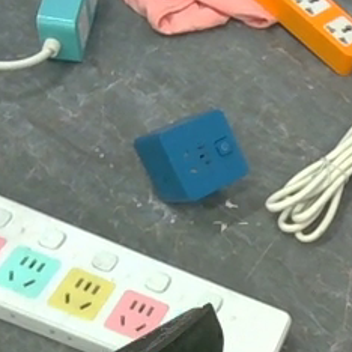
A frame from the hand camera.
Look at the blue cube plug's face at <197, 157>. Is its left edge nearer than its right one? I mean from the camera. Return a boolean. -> true
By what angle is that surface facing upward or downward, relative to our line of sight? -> 4° up
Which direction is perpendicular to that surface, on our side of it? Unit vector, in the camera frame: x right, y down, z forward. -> [0.37, -0.04, -0.93]
